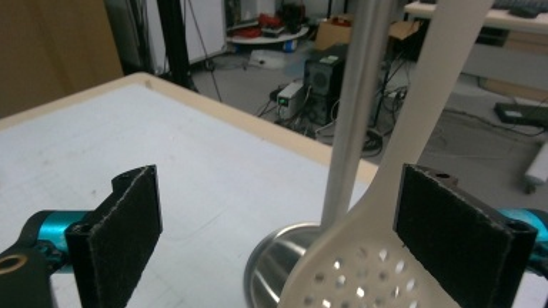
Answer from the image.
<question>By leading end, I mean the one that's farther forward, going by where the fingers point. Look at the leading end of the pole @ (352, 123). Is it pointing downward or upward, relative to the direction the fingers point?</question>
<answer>Down.</answer>
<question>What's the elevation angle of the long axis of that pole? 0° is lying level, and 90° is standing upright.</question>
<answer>88 degrees.</answer>
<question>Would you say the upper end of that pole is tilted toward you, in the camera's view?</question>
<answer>Yes.</answer>
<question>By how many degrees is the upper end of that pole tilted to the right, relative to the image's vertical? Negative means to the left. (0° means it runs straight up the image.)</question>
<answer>11</answer>
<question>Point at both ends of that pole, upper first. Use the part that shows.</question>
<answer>(375, 0) and (332, 230)</answer>
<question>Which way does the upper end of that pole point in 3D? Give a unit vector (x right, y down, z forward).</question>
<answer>x=0.00, y=-0.80, z=-0.59</answer>
